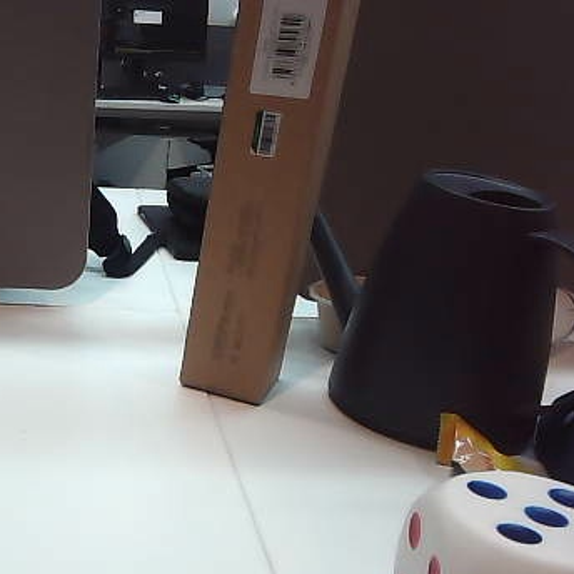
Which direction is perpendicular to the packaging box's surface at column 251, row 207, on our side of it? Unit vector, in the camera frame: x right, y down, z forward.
x=-0.27, y=0.20, z=-0.94
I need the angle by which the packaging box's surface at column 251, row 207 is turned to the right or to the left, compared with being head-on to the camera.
left by 18 deg
